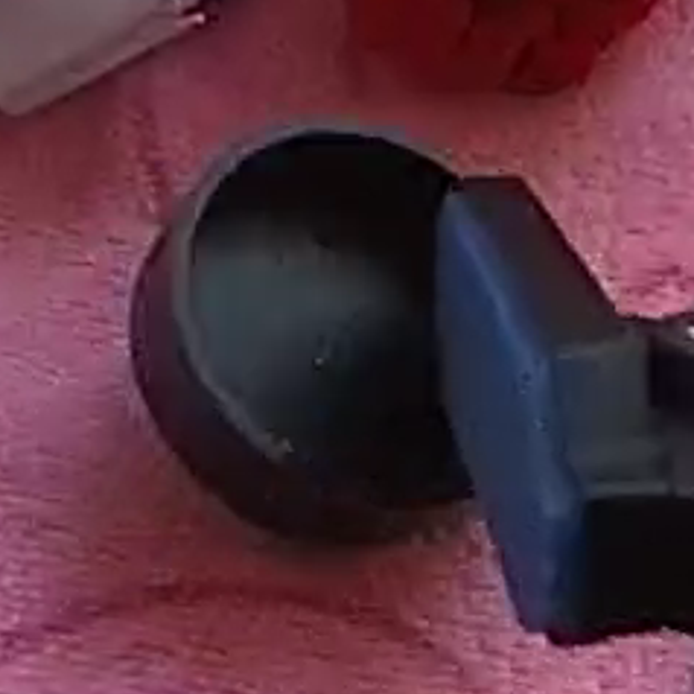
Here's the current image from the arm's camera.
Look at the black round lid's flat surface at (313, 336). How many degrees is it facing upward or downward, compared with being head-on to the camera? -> Down by 1°
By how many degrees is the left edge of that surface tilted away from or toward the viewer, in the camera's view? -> Toward by 1°
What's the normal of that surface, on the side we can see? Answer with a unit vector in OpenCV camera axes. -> [0.04, 0.02, -1.00]
